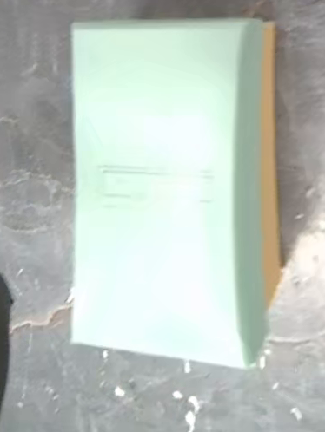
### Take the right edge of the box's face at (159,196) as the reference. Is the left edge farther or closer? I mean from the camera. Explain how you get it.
Normal (right, down, forward): (-0.44, 0.29, -0.85)
Result: Farther.

